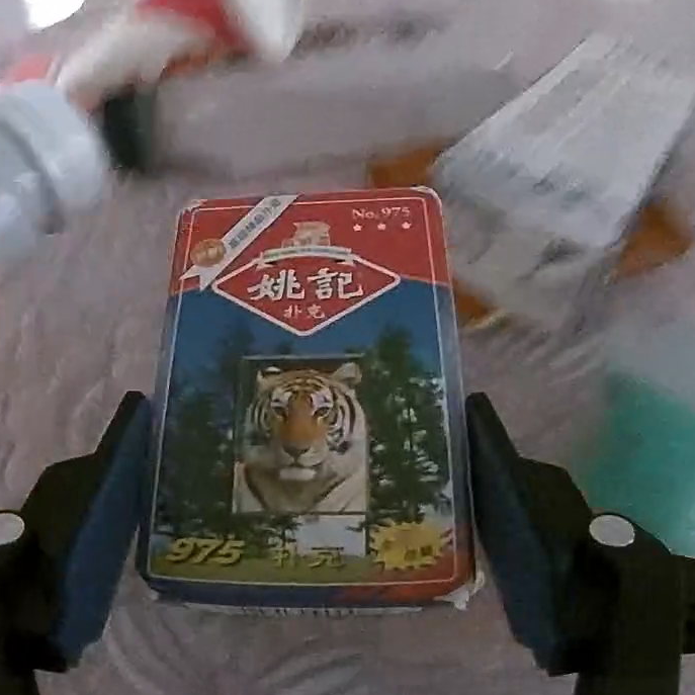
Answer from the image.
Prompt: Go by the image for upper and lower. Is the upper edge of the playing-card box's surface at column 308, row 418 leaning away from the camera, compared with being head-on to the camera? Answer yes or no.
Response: Yes

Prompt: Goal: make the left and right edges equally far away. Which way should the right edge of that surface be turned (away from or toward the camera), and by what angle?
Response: Turn it 7 degrees away from the camera

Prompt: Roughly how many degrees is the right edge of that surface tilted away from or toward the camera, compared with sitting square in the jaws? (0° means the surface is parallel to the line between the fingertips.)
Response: 7 degrees toward

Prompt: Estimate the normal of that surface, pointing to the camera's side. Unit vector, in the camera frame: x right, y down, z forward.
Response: (-0.06, -0.46, -0.89)

